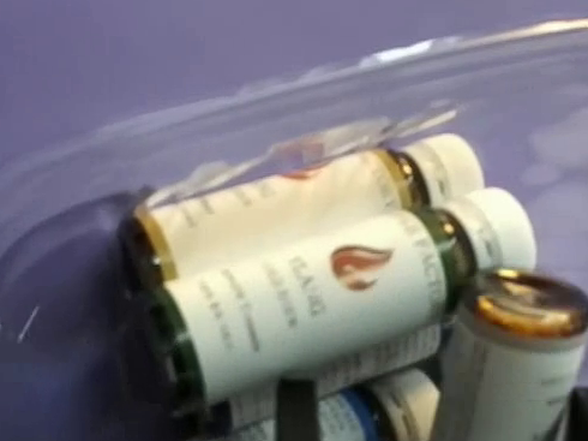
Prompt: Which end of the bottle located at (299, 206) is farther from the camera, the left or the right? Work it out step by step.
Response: Ends: left (125, 257); right (477, 154)
Axis, right to left (right, down, forward): (-0.89, 0.26, -0.38)
Result: right

